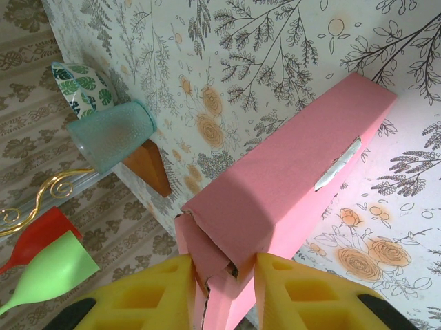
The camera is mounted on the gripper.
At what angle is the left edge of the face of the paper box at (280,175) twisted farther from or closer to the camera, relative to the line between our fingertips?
6 deg closer to the camera.
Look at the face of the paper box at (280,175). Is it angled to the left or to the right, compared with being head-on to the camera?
To the right.
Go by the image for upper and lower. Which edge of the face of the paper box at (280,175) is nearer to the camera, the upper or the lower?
The lower edge.
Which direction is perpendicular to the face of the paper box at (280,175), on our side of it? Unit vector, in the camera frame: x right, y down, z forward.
[0.09, -0.57, -0.82]
